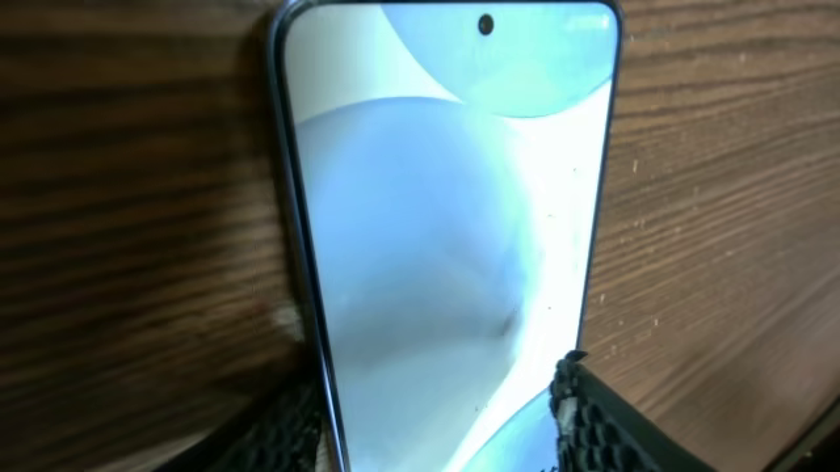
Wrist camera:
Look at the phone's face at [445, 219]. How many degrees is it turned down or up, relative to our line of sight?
Down by 22°
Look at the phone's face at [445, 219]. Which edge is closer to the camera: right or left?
Left
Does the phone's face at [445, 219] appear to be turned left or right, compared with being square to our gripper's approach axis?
Right
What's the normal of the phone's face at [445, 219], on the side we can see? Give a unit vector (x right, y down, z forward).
x=0.45, y=0.35, z=-0.82
